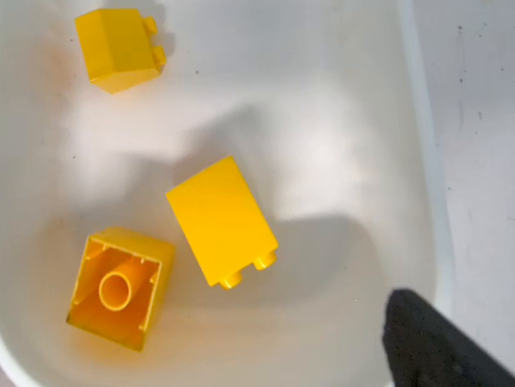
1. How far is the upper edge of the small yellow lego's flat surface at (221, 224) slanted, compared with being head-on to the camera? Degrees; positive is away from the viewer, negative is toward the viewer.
-5
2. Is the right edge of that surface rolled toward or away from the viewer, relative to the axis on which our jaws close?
toward
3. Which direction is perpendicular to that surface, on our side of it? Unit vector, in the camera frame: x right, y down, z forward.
x=0.06, y=0.03, z=-1.00
